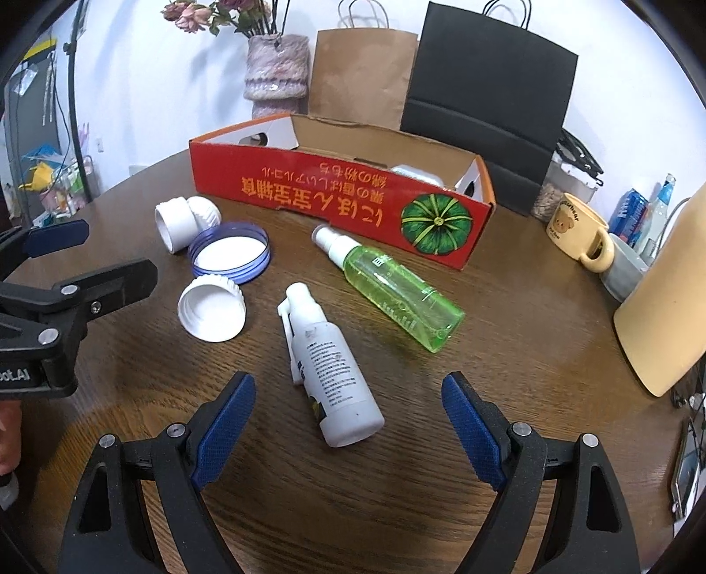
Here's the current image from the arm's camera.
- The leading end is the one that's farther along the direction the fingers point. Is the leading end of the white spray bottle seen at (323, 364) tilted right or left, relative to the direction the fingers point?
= left
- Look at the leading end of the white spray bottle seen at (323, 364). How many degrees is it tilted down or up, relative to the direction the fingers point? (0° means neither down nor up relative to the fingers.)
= 30 degrees up
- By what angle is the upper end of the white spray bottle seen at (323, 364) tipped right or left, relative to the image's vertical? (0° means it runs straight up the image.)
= 23 degrees left
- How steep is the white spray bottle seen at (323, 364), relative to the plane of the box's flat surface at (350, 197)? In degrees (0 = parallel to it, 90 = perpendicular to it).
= 45 degrees
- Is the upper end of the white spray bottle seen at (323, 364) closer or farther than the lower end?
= farther
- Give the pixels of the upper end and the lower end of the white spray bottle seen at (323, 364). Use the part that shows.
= (290, 285) and (358, 441)
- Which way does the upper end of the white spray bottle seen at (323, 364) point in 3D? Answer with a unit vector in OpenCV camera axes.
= [-0.40, -0.62, 0.67]
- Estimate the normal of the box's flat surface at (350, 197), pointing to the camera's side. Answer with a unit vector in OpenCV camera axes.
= [-0.36, 0.65, -0.67]
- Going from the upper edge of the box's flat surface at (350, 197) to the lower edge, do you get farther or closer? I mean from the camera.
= farther
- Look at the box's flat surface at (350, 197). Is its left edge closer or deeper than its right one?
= deeper
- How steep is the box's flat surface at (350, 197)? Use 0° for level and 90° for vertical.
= 87 degrees
